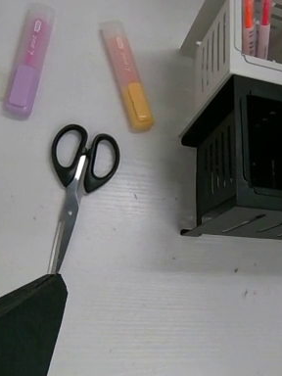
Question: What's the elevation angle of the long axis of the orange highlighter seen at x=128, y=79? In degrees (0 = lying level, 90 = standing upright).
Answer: 2°.

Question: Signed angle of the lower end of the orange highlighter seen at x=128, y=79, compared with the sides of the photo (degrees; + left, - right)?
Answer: -17

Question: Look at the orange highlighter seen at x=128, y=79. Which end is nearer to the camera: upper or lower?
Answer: The lower end.

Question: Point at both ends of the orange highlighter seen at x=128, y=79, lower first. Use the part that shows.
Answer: x=144, y=131 and x=110, y=21

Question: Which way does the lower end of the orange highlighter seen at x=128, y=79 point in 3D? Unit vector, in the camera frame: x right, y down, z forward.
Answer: (0.28, 0.93, -0.26)

